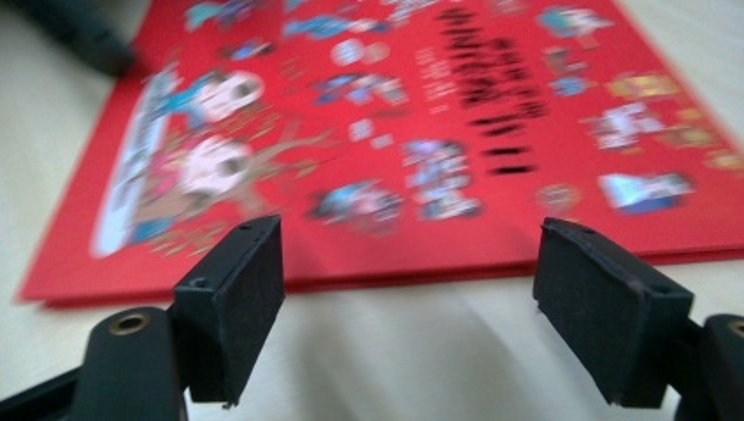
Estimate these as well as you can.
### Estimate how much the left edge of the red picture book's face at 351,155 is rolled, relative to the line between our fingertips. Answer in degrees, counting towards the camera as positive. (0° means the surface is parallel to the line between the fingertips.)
0

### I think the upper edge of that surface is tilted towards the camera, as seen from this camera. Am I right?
No.

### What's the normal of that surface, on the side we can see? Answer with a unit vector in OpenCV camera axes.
x=0.01, y=-0.54, z=-0.84

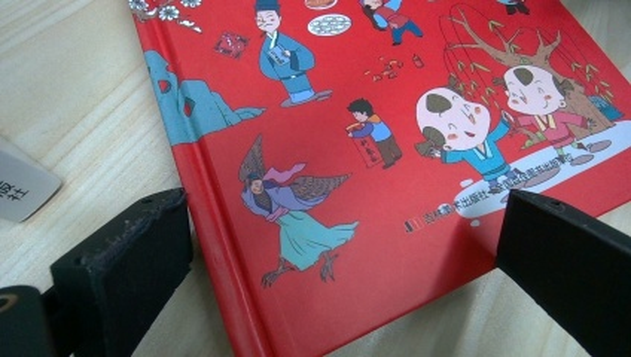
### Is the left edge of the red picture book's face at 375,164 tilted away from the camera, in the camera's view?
No.

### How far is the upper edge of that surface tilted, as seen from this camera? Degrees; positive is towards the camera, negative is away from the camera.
-23

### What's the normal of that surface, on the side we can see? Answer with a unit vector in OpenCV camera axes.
x=0.10, y=-0.34, z=-0.94

